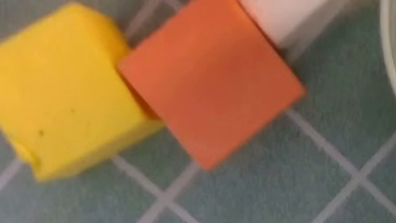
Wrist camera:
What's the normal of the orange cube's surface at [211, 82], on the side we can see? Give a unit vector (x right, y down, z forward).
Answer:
[-0.17, -0.02, -0.99]
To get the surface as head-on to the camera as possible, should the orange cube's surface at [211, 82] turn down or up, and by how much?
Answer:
Turn it 3° down.
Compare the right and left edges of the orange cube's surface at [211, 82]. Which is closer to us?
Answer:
Right.
